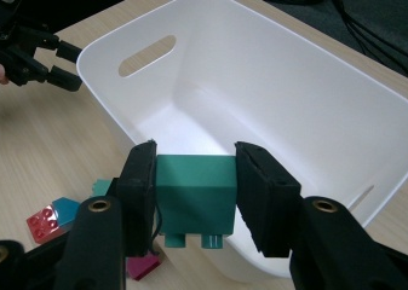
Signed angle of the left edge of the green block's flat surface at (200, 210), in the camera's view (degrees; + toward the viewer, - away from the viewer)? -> 2
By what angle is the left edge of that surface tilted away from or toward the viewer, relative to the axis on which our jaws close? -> 4° away from the viewer
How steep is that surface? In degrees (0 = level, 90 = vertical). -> 47°
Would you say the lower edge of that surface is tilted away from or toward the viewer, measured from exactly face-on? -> Away from the viewer
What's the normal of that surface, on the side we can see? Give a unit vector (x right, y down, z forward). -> (0.06, 0.27, -0.96)
